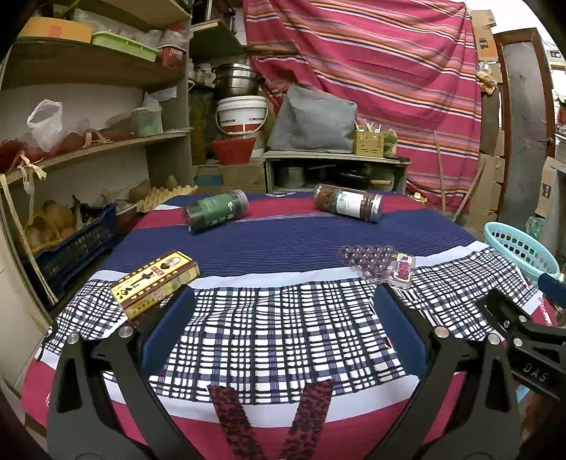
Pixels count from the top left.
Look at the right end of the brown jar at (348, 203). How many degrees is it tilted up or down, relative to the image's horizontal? 14 degrees down.
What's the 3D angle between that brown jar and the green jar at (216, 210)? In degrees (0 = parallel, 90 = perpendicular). 84 degrees.
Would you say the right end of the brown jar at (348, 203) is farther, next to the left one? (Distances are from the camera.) No.
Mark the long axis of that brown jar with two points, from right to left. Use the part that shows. (382, 212) and (313, 195)
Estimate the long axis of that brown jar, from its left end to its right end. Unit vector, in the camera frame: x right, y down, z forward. (0.77, 0.28, -0.58)
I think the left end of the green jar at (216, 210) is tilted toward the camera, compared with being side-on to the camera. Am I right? Yes.
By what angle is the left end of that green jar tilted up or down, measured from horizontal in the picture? 19 degrees down.
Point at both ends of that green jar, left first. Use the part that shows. (185, 222) and (248, 200)
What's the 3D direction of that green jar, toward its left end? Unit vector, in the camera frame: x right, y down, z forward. (-0.72, 0.34, -0.60)
